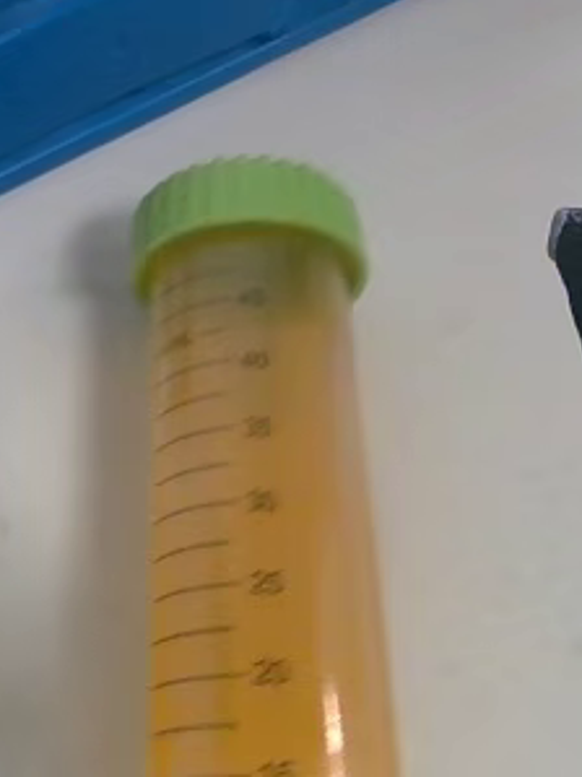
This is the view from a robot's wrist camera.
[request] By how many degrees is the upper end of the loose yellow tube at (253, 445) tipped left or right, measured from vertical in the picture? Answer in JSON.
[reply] {"direction": "left", "degrees": 3}
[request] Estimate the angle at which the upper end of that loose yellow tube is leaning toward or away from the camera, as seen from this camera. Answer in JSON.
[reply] {"direction": "away", "degrees": 24}
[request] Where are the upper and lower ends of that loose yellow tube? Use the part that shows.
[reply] (239, 157) and (269, 776)
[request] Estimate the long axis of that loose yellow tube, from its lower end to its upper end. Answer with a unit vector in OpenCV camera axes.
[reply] (-0.05, -0.90, 0.42)
